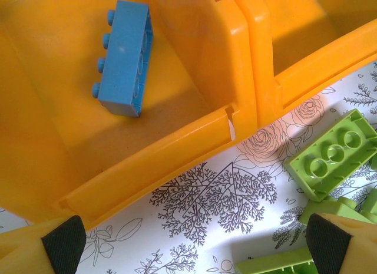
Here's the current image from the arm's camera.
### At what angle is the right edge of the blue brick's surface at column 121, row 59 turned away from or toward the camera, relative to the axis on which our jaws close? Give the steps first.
Normal (right, down, forward): [0.01, -0.14, -0.99]
Line between the fingertips: [1.00, -0.02, -0.02]
Result: 2 deg away

